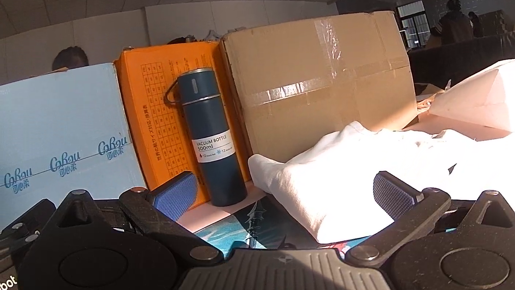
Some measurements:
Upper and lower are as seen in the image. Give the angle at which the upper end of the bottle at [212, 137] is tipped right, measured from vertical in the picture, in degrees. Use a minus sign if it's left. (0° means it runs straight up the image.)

-15

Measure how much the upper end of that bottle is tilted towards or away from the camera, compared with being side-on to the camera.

towards the camera by 7°

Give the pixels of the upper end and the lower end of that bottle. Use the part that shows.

[196, 69] and [231, 205]

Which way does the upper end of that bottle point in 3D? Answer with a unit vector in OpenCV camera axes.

(-0.24, -0.95, -0.18)

